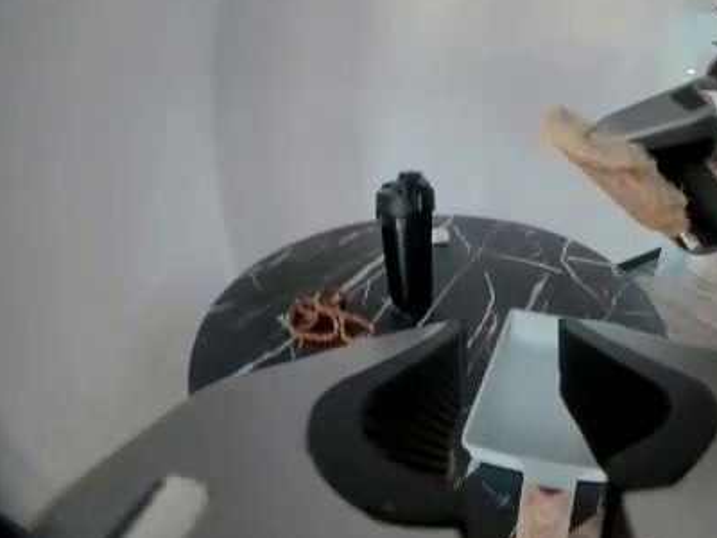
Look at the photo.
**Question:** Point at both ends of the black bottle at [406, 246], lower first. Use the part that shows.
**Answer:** [411, 324] and [406, 171]

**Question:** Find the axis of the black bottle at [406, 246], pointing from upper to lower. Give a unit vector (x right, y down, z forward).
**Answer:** (0.11, 0.84, 0.53)

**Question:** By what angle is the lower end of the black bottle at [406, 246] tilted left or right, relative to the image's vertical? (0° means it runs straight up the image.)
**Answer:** right by 2 deg

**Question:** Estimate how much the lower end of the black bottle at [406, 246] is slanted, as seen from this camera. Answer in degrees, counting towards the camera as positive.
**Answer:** -31

